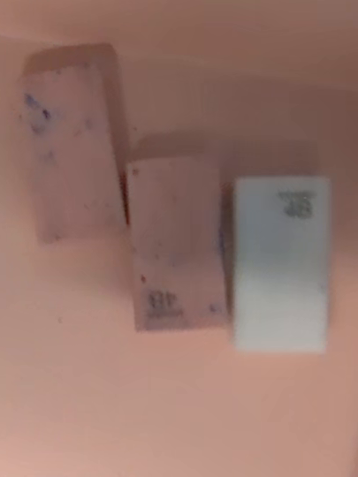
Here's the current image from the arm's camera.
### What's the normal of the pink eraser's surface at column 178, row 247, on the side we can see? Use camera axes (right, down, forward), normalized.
(0.06, -0.06, -1.00)

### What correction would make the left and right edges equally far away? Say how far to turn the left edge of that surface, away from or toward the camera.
turn it 4 deg away from the camera

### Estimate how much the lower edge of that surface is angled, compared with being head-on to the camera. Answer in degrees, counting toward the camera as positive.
3

